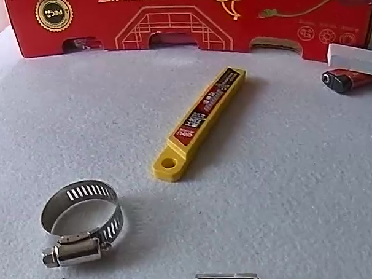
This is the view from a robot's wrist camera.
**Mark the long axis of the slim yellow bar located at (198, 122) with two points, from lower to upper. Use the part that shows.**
(159, 179) and (239, 66)

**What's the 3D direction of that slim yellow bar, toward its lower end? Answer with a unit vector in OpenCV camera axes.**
[-0.42, 0.62, -0.67]

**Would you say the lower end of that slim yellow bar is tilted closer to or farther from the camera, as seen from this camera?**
Closer to the camera

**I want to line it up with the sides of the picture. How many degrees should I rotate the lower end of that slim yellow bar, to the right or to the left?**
Turn it to the right by 35 degrees

